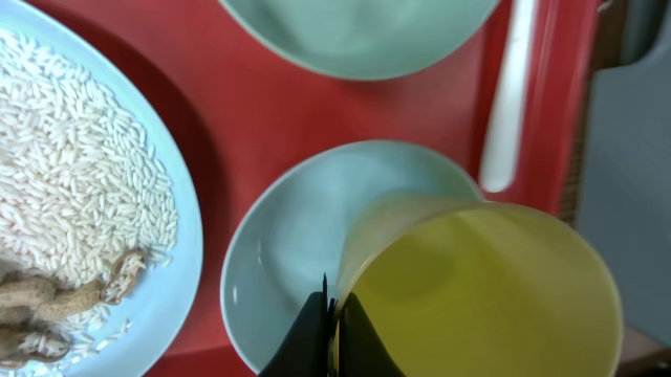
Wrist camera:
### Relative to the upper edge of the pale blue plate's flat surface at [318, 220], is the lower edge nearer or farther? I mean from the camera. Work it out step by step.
Normal (right, down, forward): [0.25, 0.29, -0.92]
Result: Farther

